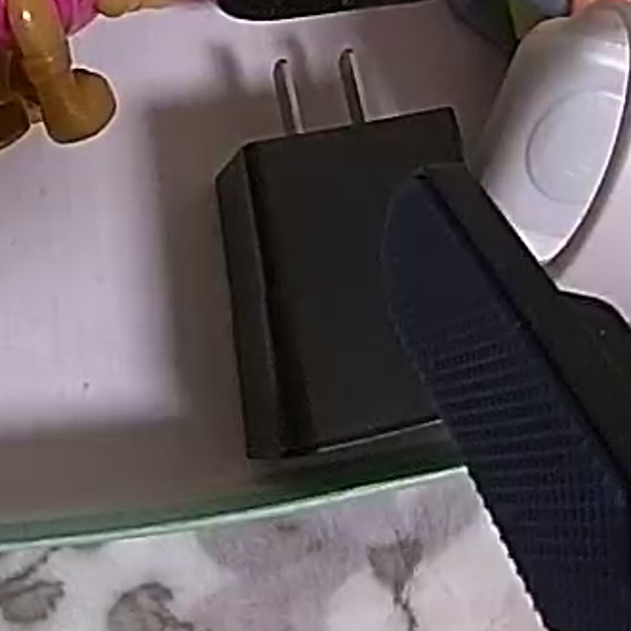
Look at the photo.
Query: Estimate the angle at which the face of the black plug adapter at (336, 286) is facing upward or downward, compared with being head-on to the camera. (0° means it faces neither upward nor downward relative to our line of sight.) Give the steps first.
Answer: Normal (right, down, forward): [0.23, -0.21, -0.95]
Result: 14 degrees up.
